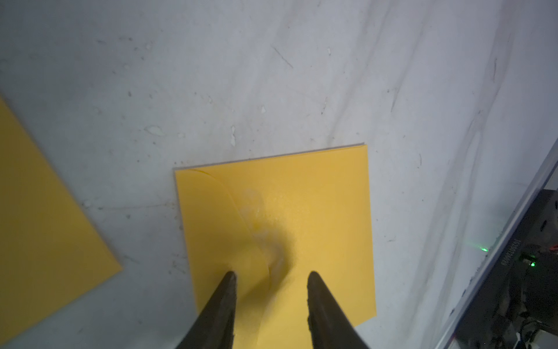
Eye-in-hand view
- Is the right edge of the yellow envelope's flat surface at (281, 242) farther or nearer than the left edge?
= Farther.
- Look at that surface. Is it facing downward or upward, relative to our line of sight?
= Downward.
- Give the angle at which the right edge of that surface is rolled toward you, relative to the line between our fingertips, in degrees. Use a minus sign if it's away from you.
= -21
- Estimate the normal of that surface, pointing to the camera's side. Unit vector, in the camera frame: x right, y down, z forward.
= [0.39, 0.07, -0.92]
